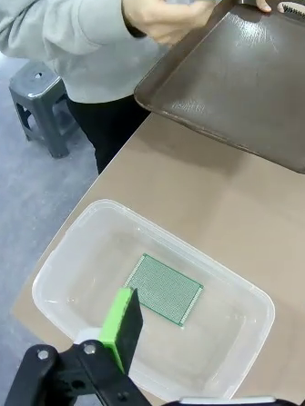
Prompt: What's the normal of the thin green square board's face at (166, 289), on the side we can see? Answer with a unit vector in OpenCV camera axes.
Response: x=-0.08, y=-0.37, z=-0.92

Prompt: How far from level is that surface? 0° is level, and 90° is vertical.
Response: 1 degree

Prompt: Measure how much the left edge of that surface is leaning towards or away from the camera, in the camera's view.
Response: 3 degrees away from the camera

